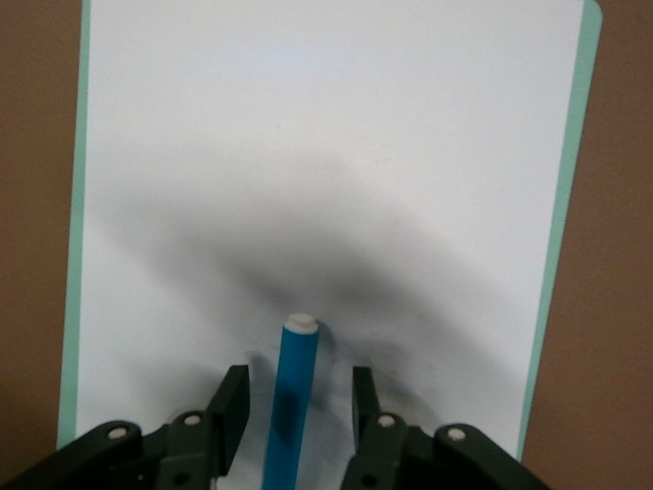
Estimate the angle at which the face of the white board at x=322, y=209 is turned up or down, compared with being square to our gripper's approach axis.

2 deg up

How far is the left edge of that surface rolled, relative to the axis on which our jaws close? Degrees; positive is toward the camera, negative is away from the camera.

-2

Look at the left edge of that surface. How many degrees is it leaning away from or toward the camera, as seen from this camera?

3 deg away from the camera

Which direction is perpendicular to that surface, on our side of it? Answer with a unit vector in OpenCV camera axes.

x=-0.04, y=0.08, z=-1.00

